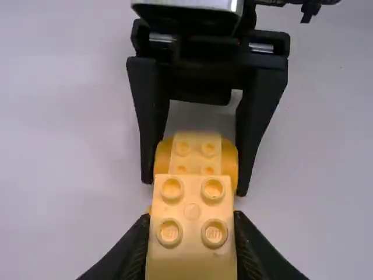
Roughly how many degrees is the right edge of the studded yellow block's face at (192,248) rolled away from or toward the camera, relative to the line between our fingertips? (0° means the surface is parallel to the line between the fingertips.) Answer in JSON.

{"direction": "none", "degrees": 0}

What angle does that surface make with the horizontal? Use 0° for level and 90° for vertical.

5 deg

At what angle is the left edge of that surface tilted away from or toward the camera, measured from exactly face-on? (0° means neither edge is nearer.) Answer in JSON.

{"direction": "none", "degrees": 0}

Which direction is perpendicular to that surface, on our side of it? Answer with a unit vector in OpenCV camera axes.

[-0.02, -0.47, -0.88]

